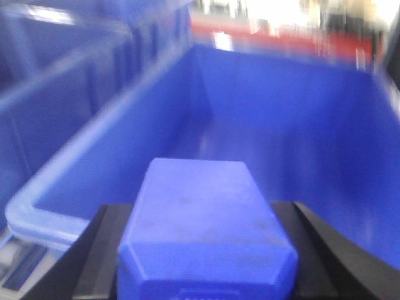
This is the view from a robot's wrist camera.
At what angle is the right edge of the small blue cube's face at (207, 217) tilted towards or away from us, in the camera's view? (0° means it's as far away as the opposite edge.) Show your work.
Normal (right, down, forward): [0.05, -0.95, -0.30]
Result: Away by 6 degrees
